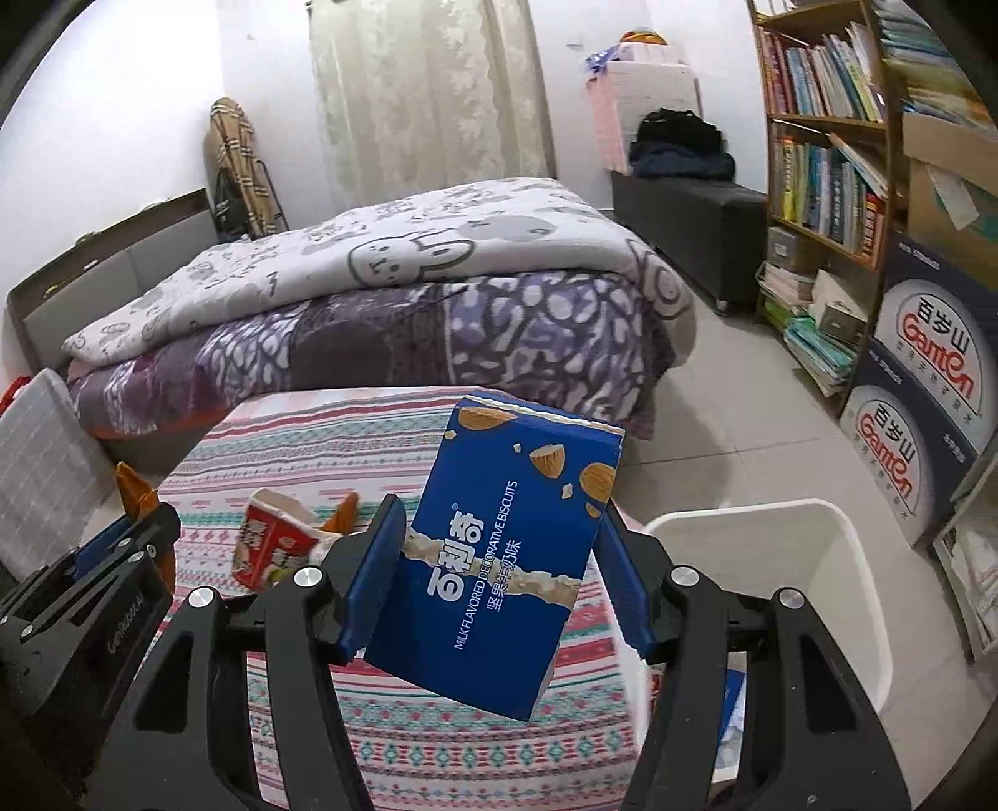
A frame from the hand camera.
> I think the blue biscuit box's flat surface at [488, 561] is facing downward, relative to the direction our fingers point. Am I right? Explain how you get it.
Normal (right, down, forward): x=-0.09, y=-0.42, z=-0.90
Fingers: x=0.00, y=-0.25, z=0.97
Result: no
